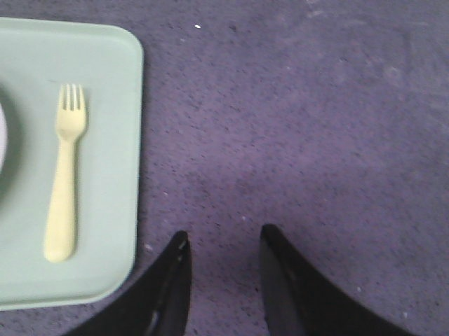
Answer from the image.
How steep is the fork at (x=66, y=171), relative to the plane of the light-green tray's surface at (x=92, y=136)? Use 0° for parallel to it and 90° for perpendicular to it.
1°
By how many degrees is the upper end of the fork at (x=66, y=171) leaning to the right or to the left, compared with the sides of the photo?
6° to the right
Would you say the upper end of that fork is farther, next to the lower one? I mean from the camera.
yes
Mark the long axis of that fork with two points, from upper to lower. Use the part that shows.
(x=74, y=84) and (x=56, y=262)
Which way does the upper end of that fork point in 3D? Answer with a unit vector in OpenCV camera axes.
x=-0.08, y=-0.93, z=0.36
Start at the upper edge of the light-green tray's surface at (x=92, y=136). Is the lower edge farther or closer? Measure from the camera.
closer
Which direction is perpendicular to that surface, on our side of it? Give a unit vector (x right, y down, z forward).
x=0.18, y=-0.35, z=-0.92
